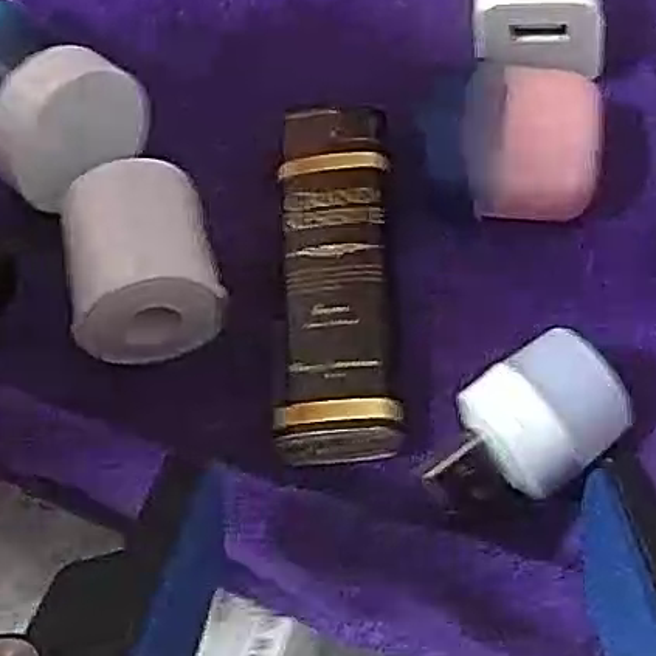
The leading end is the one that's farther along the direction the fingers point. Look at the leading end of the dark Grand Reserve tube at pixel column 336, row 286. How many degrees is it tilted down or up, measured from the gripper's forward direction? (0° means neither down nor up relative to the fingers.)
42° up
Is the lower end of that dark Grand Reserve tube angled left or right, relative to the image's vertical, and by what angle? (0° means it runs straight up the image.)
0°
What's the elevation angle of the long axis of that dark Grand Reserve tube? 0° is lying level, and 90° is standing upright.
1°
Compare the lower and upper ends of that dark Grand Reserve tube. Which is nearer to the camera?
lower
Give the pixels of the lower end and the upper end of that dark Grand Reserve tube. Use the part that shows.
column 337, row 465 and column 336, row 107
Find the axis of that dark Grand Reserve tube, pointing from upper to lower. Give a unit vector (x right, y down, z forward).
x=0.00, y=0.89, z=-0.46
